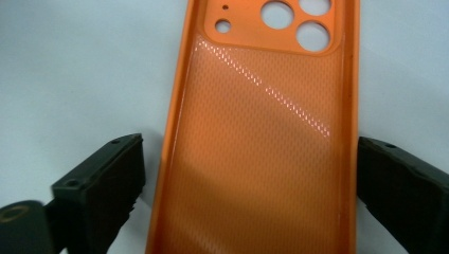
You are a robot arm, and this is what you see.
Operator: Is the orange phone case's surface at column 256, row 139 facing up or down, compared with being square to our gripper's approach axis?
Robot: up
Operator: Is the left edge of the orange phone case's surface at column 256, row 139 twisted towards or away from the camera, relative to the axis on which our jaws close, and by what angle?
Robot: 2° away from the camera
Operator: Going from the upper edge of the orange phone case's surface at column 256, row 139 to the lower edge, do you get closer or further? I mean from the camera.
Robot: closer
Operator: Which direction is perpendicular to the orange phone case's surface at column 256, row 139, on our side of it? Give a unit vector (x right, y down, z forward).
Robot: (-0.02, -0.23, -0.97)
